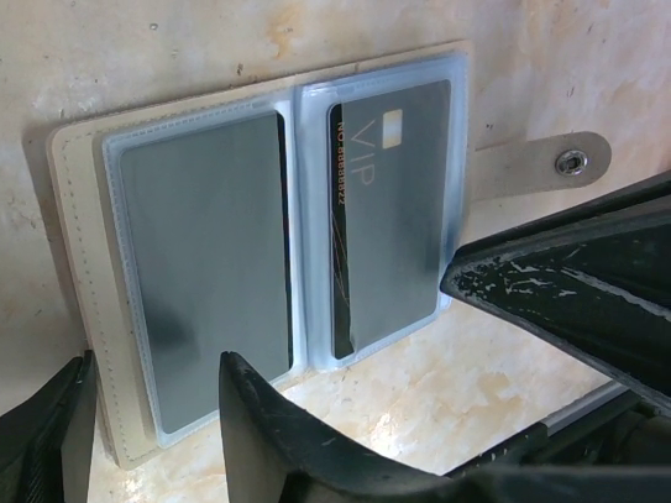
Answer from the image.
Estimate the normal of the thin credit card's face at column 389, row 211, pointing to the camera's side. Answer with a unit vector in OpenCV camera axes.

[0.72, 0.21, -0.66]

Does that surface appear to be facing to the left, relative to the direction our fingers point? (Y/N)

N

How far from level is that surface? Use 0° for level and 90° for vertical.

2°

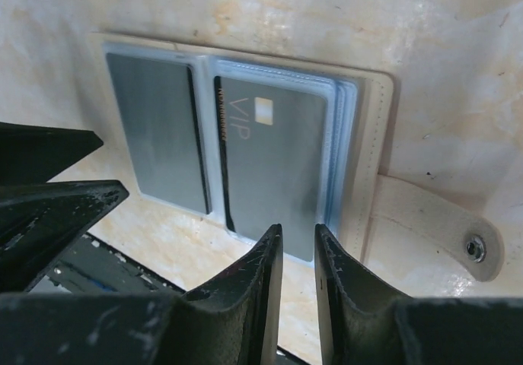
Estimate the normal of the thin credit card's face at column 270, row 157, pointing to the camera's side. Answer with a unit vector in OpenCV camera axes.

[-0.52, 0.44, -0.73]

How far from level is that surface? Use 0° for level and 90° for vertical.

1°

